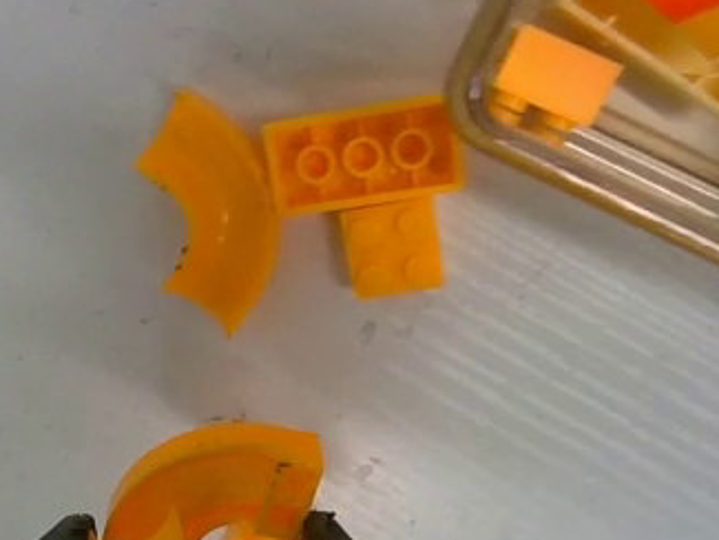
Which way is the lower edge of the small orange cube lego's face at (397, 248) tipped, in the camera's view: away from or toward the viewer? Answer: away
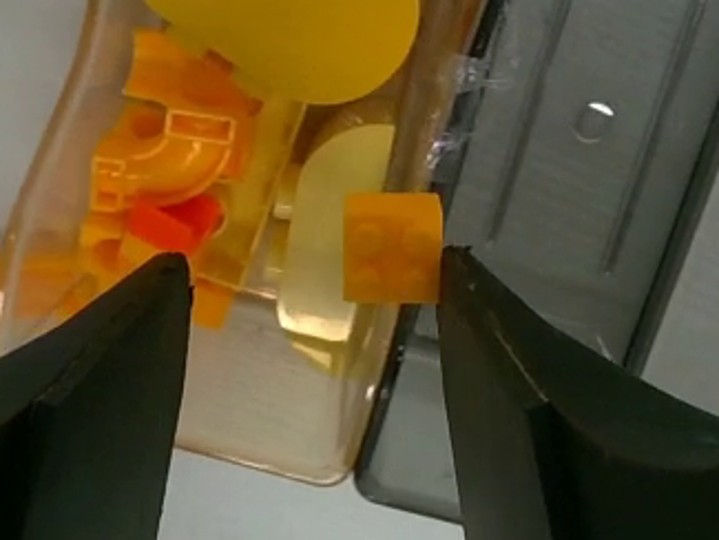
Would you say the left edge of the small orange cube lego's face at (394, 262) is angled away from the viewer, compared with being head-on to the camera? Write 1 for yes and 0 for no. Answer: 1
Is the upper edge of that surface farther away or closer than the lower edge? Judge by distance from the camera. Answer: closer
